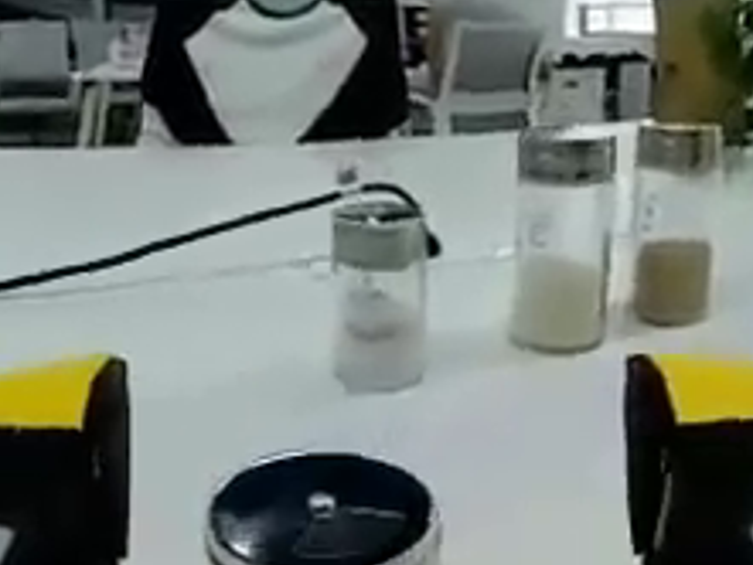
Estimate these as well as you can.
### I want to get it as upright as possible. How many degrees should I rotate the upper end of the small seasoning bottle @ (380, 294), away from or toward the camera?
turn it 4 degrees toward the camera

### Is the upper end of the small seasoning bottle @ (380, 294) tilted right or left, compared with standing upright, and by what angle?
1 degree left

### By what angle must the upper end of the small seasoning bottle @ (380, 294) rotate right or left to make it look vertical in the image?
turn it 1 degree right

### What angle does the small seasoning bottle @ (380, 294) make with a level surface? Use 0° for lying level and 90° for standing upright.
86 degrees

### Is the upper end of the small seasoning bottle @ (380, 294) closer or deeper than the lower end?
closer

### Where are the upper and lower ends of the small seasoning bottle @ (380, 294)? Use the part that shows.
(379, 198) and (381, 389)

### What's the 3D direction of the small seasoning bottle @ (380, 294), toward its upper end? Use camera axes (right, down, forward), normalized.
[-0.01, -0.96, -0.28]

